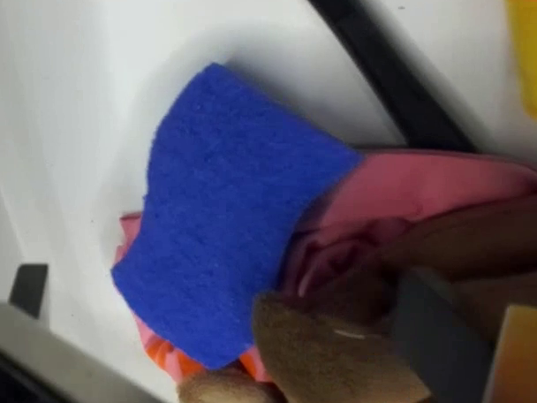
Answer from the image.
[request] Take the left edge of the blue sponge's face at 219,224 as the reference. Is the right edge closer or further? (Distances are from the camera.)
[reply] closer
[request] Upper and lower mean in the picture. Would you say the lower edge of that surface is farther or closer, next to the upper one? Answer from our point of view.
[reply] farther
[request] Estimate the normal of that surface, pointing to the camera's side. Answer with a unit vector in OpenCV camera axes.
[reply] x=-0.25, y=0.30, z=-0.92
